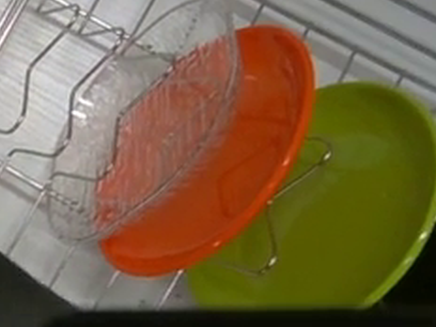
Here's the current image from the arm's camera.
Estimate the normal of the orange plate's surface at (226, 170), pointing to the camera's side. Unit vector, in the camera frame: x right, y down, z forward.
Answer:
[-0.66, -0.51, -0.55]
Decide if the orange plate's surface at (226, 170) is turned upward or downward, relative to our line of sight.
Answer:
Up.
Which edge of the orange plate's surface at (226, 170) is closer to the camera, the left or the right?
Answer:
Right.
